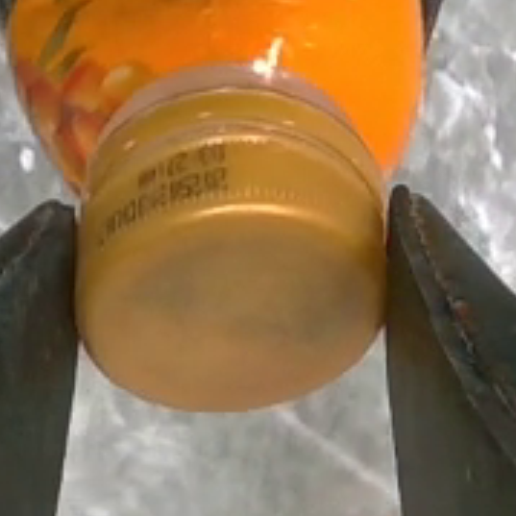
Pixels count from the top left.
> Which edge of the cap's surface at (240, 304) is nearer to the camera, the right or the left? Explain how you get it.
Normal (right, down, forward): [0.12, 0.67, -0.73]
Result: The left edge.
